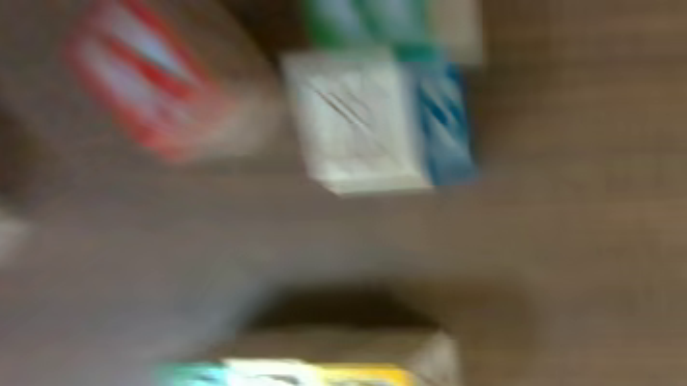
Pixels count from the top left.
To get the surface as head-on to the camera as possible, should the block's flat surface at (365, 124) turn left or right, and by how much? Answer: Turn it right by 31°.
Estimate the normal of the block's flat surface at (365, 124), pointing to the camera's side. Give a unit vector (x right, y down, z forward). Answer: [-0.55, 0.16, -0.82]
